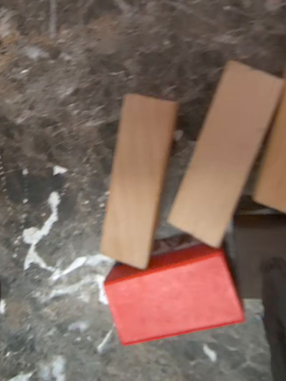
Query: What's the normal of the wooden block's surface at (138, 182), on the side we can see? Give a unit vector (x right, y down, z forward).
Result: [-0.25, 0.28, -0.93]
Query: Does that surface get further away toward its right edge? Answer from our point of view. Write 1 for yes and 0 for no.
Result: 0
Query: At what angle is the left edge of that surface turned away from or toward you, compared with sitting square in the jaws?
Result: away from me by 16°
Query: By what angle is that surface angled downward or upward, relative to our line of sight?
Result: downward by 15°
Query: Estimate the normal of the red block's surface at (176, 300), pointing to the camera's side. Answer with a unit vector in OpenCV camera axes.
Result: [-0.24, 0.30, -0.93]
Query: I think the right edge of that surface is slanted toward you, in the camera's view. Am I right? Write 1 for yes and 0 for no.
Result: 1
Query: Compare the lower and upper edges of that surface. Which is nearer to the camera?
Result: the upper edge
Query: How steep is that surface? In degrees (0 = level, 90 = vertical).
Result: 2°
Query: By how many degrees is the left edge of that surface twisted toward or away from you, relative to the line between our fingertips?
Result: away from me by 16°
